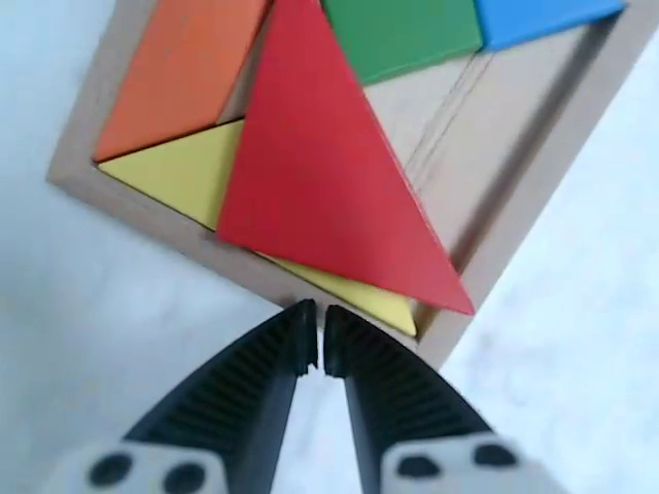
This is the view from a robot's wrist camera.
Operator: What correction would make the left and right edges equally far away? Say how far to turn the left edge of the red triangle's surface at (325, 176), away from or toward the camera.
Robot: Turn it toward the camera by 6°.
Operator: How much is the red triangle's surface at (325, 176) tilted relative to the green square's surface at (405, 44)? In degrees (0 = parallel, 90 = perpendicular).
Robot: 1°.
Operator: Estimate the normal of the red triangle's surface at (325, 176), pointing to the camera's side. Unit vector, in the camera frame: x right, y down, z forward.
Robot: [-0.10, 0.18, -0.98]
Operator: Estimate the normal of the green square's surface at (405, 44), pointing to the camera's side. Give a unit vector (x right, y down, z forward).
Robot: [-0.09, 0.19, -0.98]
